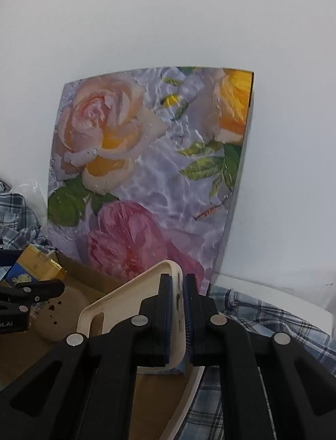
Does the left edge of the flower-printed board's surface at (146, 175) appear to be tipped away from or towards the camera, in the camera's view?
Away.
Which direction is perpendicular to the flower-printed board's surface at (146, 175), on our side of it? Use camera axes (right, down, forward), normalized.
x=-0.38, y=0.19, z=-0.90
